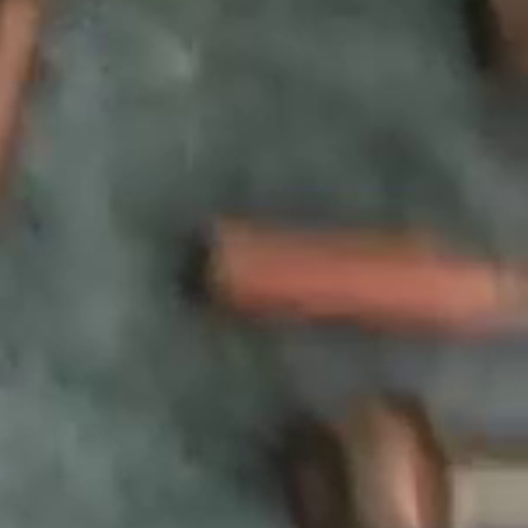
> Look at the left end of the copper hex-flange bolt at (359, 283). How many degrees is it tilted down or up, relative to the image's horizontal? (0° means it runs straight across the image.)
4° up.
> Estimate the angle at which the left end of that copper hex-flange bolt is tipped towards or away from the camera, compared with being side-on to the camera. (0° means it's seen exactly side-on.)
23° towards the camera.
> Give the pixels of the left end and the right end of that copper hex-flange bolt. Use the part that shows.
(203, 271) and (527, 296)
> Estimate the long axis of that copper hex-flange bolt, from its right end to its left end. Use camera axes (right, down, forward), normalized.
[-0.94, -0.05, -0.34]
